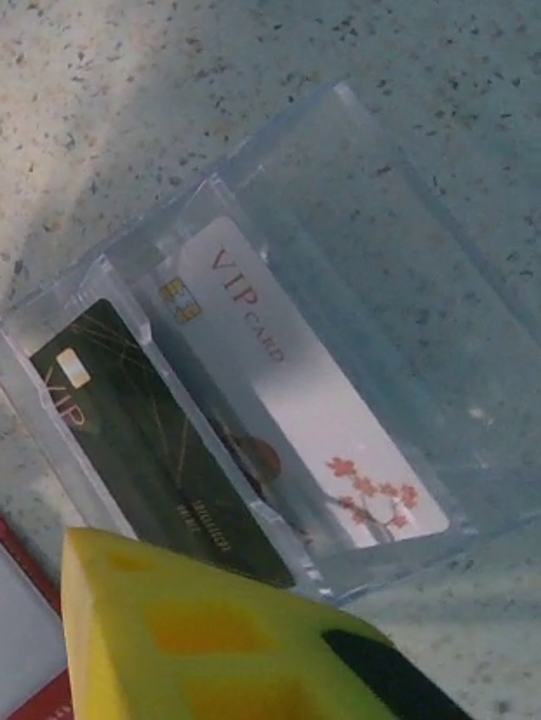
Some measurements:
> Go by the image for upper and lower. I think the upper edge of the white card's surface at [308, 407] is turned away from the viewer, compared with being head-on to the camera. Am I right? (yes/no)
no
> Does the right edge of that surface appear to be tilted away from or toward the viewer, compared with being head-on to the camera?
toward
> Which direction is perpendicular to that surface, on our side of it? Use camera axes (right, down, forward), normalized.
x=-0.30, y=0.27, z=-0.91
